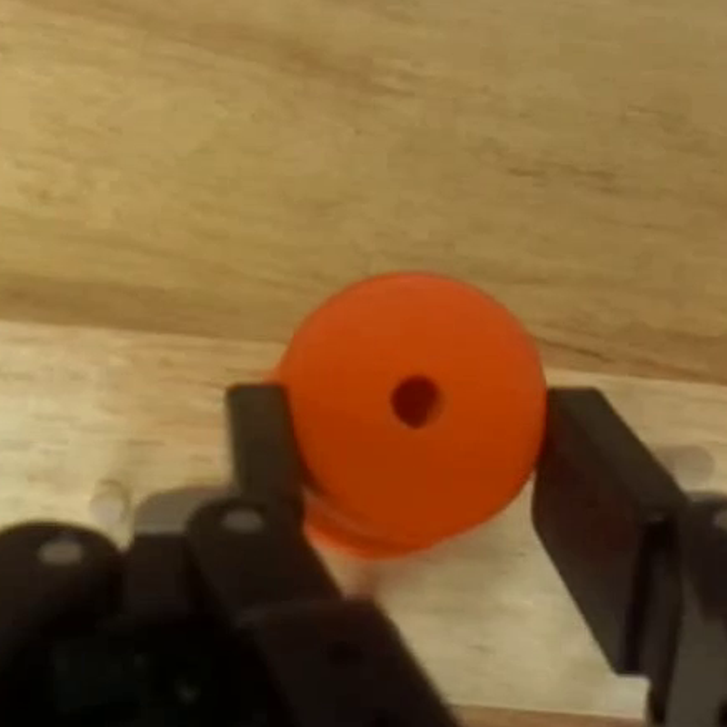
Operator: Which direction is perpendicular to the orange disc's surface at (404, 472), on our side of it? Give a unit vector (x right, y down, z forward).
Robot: [0.07, -0.12, -0.99]
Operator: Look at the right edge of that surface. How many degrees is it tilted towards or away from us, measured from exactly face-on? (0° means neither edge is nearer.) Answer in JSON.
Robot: {"direction": "away", "degrees": 6}
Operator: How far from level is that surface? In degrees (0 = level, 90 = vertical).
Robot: 7 degrees
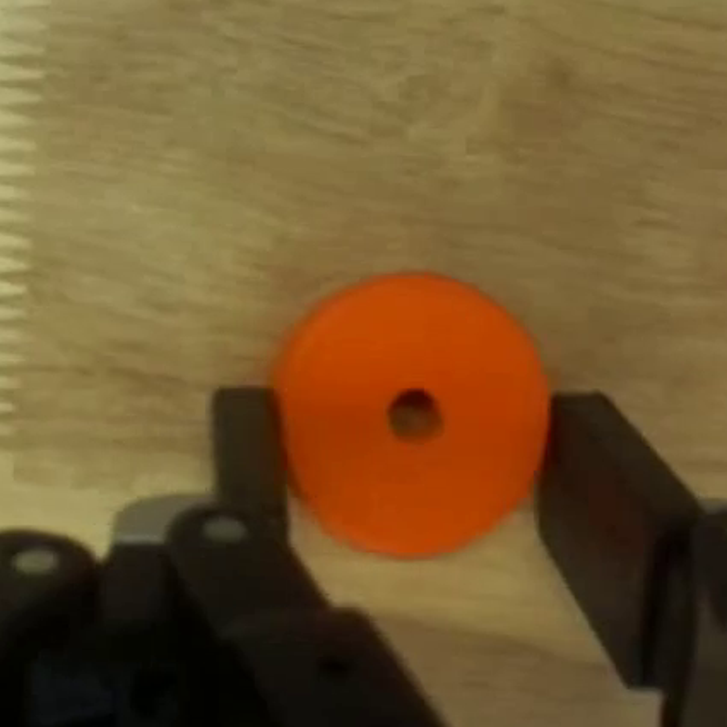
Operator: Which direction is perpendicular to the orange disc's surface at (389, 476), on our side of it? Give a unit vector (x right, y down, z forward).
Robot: [0.15, 0.05, -0.99]
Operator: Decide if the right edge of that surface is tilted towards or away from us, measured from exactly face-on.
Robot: away
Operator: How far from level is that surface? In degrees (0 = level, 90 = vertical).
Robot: 4 degrees
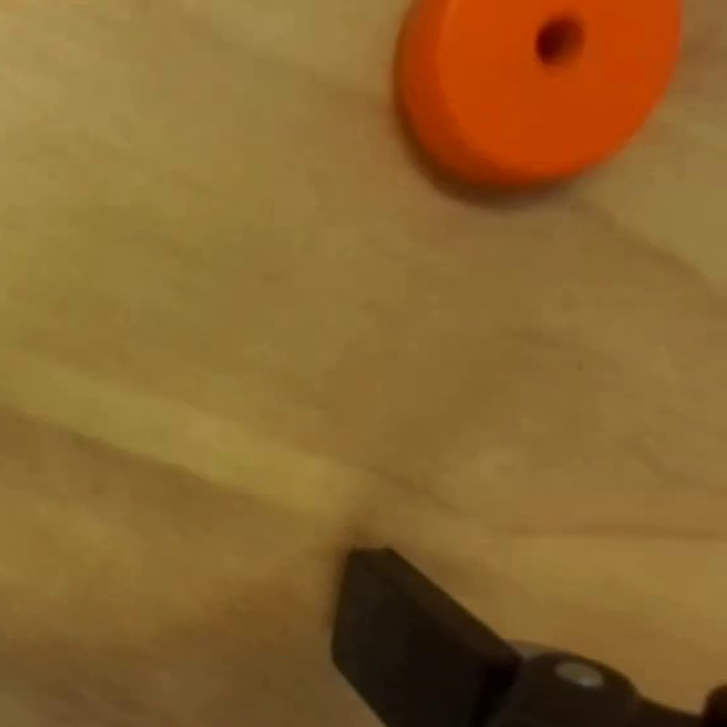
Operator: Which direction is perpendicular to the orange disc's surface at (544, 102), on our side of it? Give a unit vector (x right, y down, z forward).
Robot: [0.46, 0.13, -0.88]
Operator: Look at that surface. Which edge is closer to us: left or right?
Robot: the left edge
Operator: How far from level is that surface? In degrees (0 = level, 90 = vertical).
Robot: 1 degree
